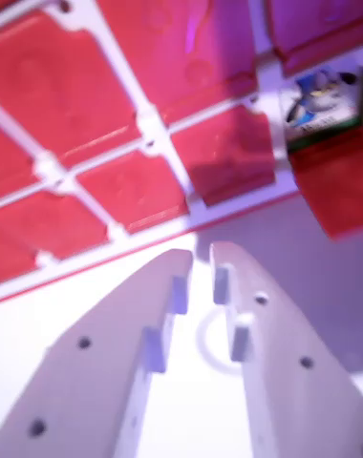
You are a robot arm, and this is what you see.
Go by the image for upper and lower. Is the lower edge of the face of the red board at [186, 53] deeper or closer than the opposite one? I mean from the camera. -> Deeper
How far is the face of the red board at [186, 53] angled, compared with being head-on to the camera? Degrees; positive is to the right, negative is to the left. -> 13
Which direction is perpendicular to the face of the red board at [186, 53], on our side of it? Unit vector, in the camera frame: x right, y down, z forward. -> (0.19, 0.83, -0.53)
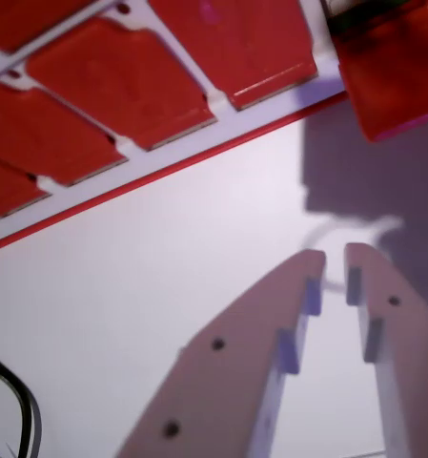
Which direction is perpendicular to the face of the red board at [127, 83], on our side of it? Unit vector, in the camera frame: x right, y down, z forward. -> (0.14, 0.89, -0.44)
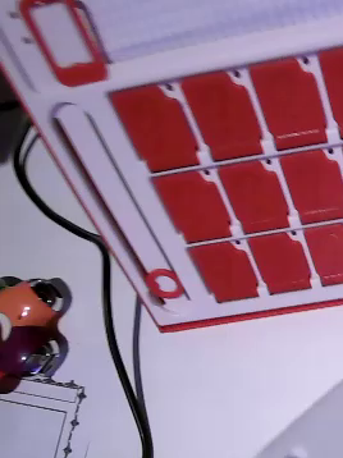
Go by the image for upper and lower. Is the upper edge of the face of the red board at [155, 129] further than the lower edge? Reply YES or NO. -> NO
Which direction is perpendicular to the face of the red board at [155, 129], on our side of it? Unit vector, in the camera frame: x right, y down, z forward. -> (-0.36, 0.45, -0.82)
